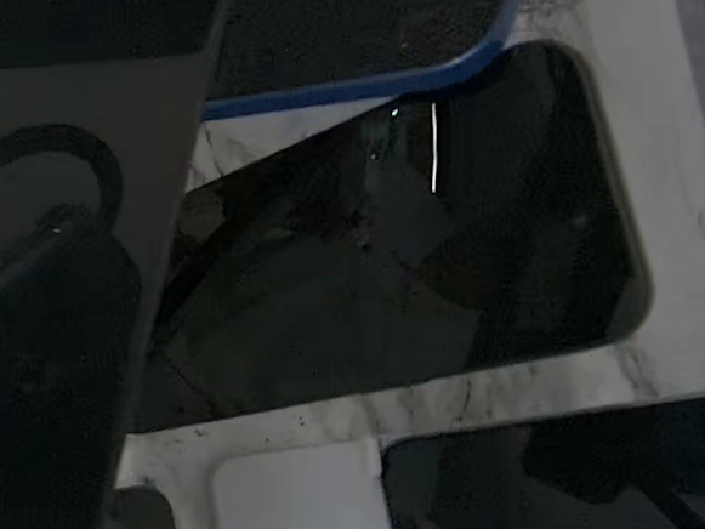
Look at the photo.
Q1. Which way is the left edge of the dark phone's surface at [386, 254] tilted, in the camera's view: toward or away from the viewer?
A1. away

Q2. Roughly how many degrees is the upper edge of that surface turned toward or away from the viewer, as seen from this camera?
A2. 1 degree away

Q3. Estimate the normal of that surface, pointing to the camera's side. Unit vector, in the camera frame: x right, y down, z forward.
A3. [-0.39, -0.01, -0.92]

